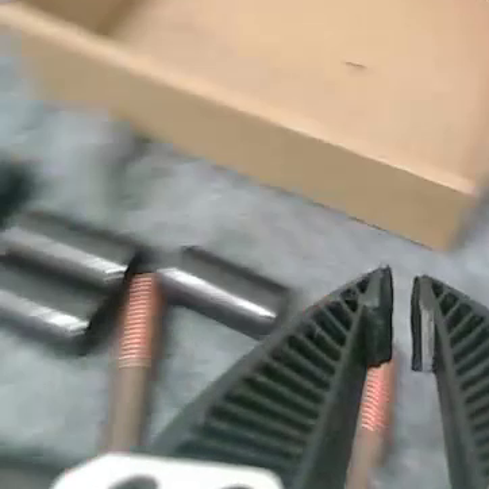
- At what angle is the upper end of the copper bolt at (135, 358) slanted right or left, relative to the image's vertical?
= 8° right.
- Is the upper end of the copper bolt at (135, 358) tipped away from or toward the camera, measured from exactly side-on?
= Away.
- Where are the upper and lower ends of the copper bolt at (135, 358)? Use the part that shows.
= (147, 273) and (122, 450)
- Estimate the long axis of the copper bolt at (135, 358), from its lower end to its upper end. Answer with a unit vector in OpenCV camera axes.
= x=0.03, y=-0.90, z=0.44
